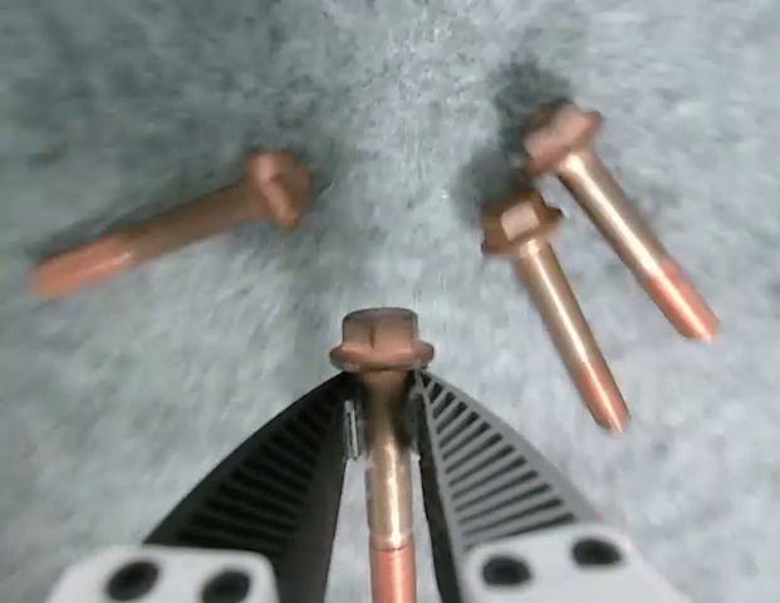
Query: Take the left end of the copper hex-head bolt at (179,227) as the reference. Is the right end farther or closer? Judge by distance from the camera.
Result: closer
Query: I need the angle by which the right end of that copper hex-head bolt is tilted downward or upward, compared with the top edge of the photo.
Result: up by 22 degrees
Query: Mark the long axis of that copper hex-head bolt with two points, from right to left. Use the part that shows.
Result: (308,174) and (31,288)
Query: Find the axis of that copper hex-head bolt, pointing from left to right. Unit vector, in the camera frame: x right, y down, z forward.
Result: (0.92, -0.32, -0.24)
